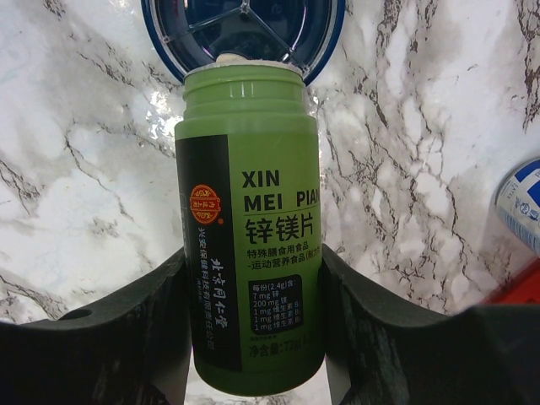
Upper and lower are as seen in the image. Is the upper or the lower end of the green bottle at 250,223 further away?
Lower

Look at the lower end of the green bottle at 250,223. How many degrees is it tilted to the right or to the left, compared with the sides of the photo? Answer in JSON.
{"direction": "right", "degrees": 4}

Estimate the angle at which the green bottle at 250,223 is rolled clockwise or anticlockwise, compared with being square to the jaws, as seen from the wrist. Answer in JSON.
{"direction": "anticlockwise", "degrees": 4}

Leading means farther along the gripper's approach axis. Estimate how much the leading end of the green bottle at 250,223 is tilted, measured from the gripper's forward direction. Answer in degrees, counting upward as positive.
47

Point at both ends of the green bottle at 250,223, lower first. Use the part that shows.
262,395 and 239,60

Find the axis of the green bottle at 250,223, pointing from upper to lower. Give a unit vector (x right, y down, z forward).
[0.06, 0.99, 0.12]

